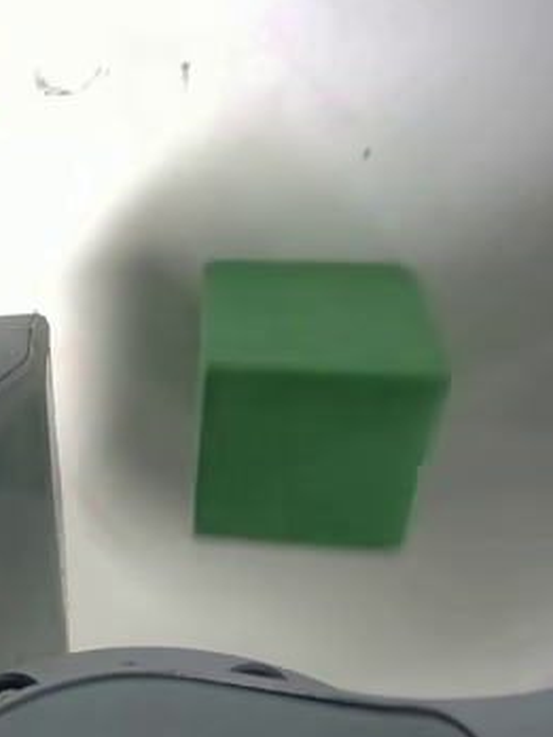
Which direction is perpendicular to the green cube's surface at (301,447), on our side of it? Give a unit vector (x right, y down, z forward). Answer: [0.05, 0.53, -0.85]
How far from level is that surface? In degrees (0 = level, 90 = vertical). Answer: 1 degree
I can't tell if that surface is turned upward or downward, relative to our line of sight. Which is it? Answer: Down
